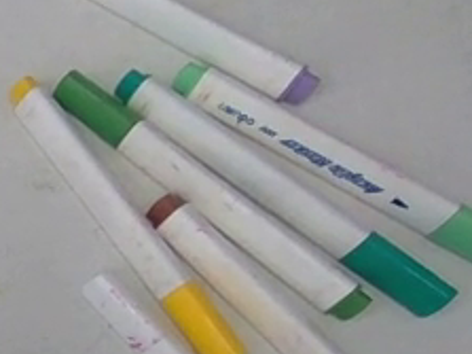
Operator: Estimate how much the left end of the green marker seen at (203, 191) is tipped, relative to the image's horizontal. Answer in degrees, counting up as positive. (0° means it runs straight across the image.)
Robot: 38
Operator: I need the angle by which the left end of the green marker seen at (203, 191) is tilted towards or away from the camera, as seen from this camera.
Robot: away from the camera by 5 degrees
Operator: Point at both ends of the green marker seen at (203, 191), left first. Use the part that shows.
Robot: (60, 81) and (360, 311)
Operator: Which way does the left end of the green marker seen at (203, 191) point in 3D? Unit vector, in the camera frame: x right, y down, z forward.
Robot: x=-0.75, y=-0.66, z=0.07
